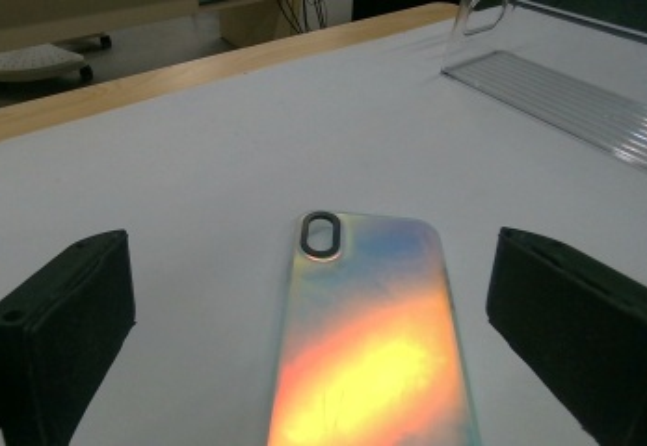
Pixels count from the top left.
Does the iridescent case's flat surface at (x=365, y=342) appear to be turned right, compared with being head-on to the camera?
Yes.

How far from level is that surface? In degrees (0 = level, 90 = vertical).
1 degree.

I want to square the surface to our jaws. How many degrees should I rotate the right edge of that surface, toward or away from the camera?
Turn it 1 degree away from the camera.

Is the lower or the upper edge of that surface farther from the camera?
The upper edge.

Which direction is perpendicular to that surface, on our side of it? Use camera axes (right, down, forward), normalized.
x=0.09, y=-0.72, z=-0.69

